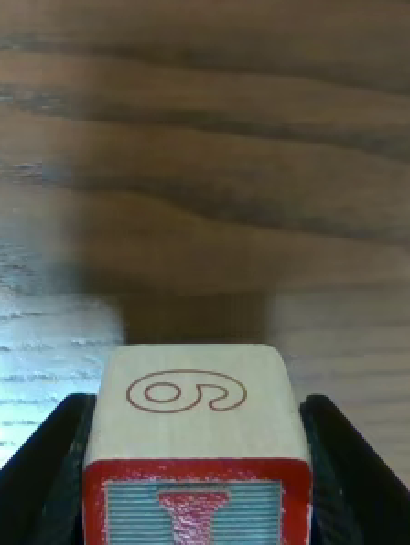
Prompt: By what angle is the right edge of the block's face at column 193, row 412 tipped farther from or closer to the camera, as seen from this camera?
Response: Closer by 2 degrees

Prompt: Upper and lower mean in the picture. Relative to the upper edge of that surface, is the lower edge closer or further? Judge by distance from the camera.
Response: Closer

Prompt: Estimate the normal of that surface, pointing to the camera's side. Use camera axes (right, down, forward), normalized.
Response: (-0.02, -0.92, -0.39)

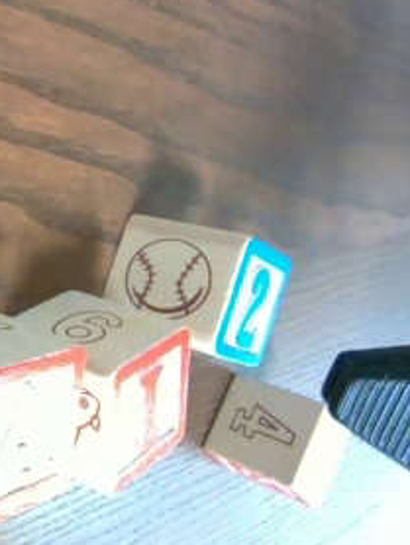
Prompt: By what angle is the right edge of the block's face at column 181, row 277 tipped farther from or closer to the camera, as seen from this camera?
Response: Closer by 25 degrees

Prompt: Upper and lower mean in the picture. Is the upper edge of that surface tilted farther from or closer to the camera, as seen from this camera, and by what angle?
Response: Farther by 13 degrees

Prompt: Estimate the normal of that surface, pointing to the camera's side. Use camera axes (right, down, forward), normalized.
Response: (-0.39, -0.21, -0.90)

